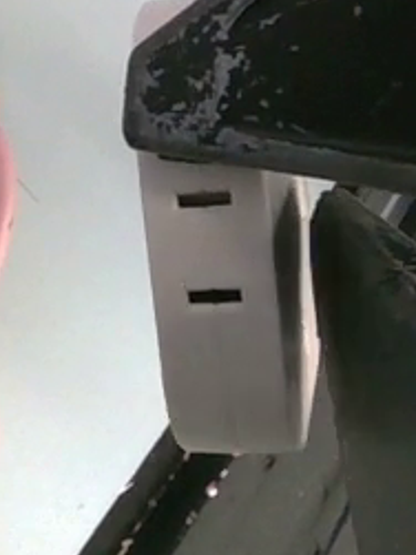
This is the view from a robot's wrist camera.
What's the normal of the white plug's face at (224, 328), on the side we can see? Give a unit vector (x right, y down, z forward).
(-0.18, 0.41, -0.90)
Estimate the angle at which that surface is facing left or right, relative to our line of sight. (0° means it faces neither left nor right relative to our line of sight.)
11 degrees left
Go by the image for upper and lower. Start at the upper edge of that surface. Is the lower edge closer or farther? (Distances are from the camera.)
farther
